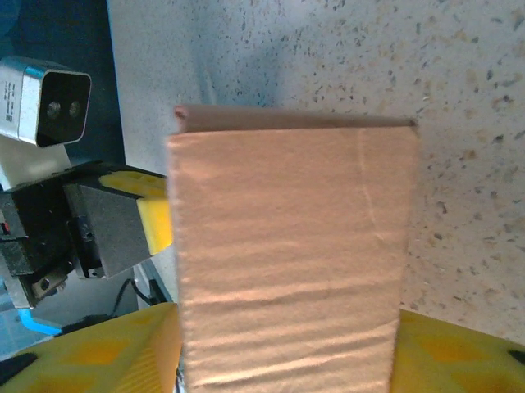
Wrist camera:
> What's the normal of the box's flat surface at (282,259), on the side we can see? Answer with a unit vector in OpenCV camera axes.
(0.12, 0.23, -0.97)
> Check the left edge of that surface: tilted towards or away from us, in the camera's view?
Towards us.
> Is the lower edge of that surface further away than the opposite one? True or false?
True.
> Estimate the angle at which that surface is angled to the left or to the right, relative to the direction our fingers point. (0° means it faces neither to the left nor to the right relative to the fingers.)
To the right by 8 degrees.
